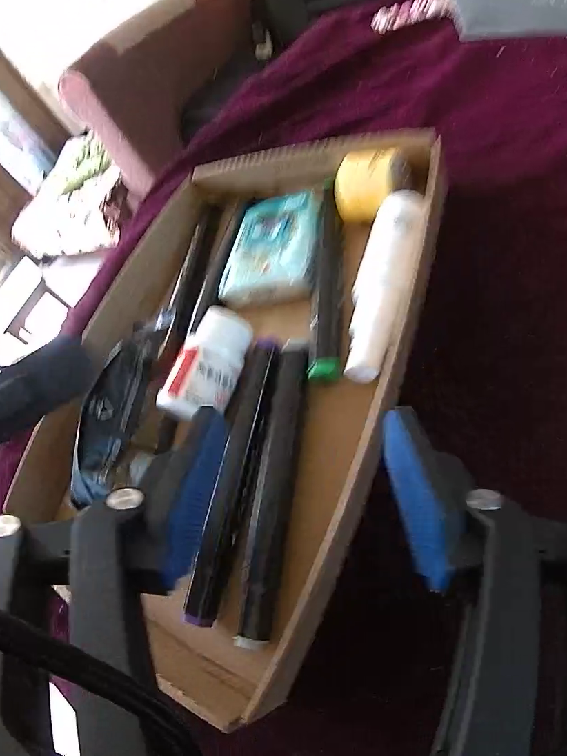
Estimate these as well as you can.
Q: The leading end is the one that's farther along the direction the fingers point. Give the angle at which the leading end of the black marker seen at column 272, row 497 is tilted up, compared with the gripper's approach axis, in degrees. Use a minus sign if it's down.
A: 41
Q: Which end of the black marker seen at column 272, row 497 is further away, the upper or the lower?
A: upper
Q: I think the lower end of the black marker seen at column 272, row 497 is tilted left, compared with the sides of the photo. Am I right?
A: yes
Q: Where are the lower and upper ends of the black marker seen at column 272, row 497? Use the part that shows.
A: column 250, row 648 and column 295, row 342
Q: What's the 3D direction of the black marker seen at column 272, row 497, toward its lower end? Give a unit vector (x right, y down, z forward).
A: [-0.14, 0.90, -0.42]
